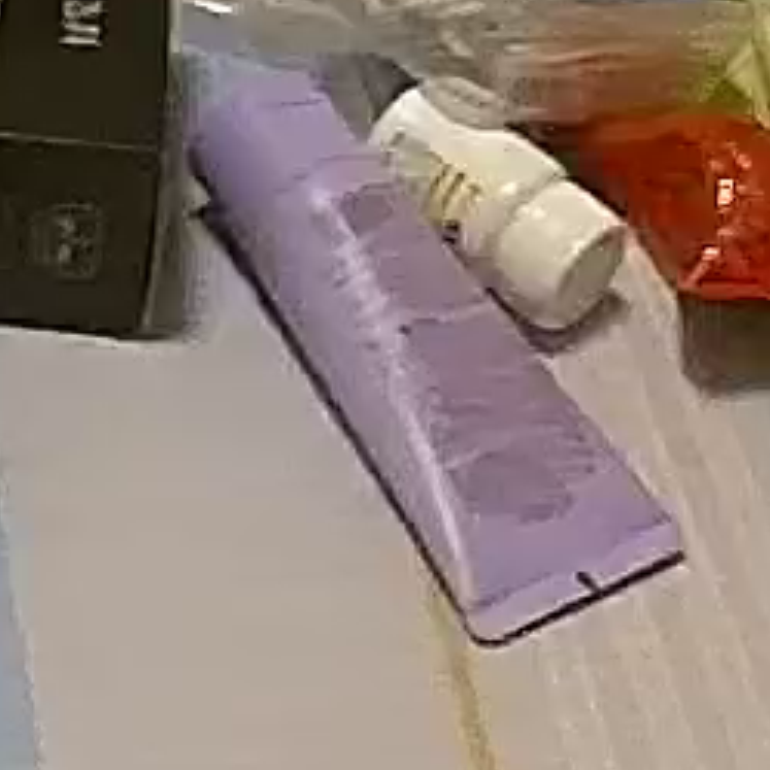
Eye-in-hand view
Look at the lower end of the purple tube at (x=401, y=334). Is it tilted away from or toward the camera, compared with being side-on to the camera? Toward.
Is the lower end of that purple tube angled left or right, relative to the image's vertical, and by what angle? 36° right.
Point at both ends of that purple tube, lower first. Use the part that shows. (x=598, y=615) and (x=199, y=57)
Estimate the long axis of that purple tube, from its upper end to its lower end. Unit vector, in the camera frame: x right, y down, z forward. x=0.55, y=0.78, z=-0.30
